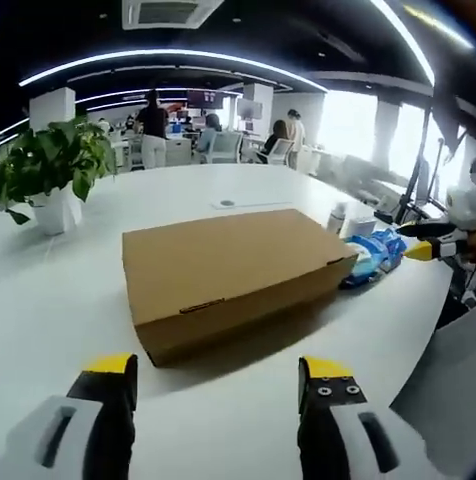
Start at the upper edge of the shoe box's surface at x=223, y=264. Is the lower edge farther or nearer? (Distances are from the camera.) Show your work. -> Normal (right, down, forward): [0.10, -0.84, -0.53]
Result: Nearer.
